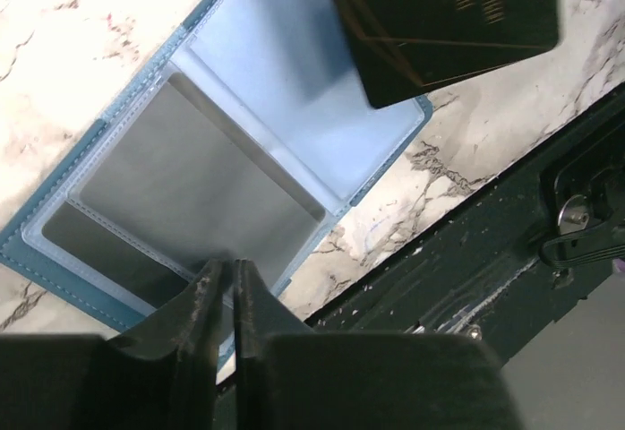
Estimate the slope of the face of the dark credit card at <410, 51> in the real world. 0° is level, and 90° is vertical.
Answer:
49 deg
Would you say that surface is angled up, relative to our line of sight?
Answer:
no
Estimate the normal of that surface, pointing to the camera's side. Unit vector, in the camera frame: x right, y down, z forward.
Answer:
(-0.16, 0.68, -0.72)
